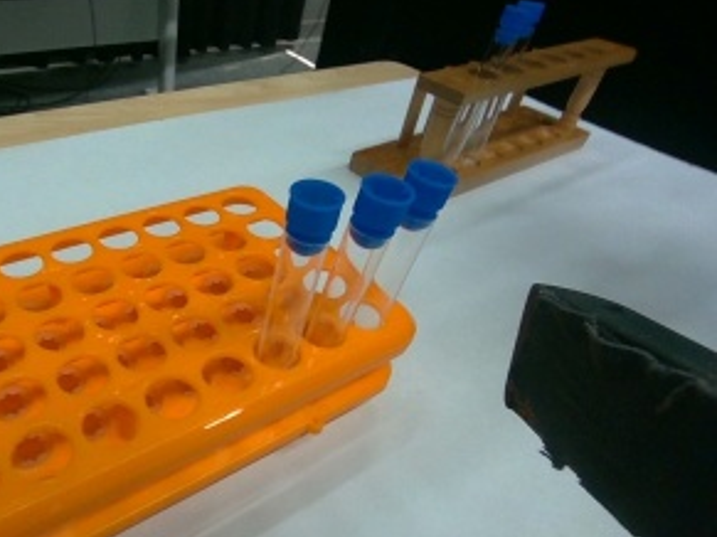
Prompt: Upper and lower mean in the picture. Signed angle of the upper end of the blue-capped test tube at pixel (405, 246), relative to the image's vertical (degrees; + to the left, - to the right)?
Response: -25

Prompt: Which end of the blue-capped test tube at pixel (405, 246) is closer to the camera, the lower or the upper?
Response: The upper end

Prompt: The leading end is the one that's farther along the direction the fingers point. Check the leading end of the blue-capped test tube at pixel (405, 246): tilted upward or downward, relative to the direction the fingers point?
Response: Downward

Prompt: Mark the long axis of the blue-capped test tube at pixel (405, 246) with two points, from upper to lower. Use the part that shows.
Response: (444, 163) and (368, 325)

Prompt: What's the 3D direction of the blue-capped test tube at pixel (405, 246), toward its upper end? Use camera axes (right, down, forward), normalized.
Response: (0.29, -0.73, -0.61)

